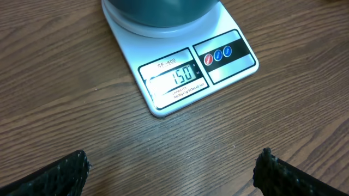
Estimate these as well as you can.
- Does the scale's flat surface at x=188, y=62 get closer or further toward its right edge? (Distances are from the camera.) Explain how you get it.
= Normal (right, down, forward): x=0.12, y=-0.23, z=-0.96
Result: further
